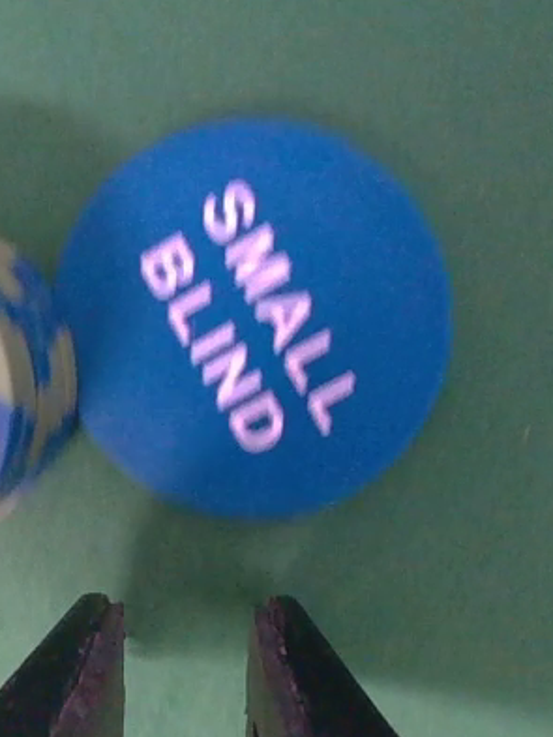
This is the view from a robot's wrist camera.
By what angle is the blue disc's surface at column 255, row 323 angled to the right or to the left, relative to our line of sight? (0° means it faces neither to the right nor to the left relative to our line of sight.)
5 degrees left
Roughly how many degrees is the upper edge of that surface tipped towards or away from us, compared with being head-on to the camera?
5 degrees towards
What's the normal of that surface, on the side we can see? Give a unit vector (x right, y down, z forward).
[-0.05, 0.14, -0.99]
